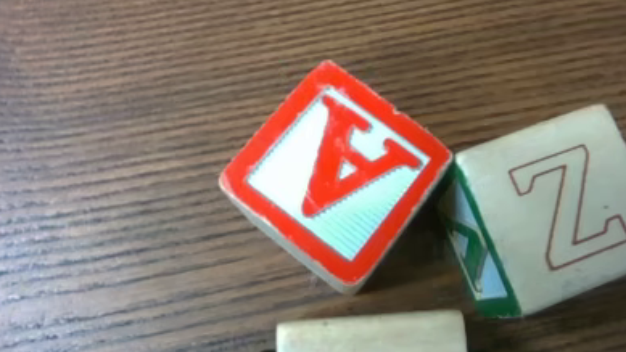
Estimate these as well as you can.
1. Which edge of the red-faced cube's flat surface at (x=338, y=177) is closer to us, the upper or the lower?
Lower
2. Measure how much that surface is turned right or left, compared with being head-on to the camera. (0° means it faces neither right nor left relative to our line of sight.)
Left by 1 deg
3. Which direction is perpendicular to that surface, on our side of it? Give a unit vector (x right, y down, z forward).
x=-0.06, y=-0.27, z=-0.96
